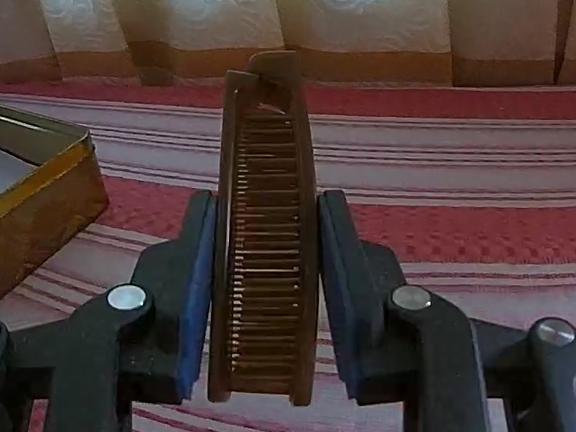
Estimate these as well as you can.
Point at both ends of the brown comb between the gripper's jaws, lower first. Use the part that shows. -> 263,406 and 268,51
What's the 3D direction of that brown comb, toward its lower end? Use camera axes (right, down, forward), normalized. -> (0.01, 0.93, -0.38)
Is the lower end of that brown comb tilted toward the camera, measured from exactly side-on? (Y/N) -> Y
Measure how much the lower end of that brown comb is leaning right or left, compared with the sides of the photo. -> 1 degree left
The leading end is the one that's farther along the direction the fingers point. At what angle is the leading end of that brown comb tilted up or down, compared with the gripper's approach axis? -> 37 degrees up
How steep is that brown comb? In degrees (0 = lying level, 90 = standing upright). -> 29 degrees
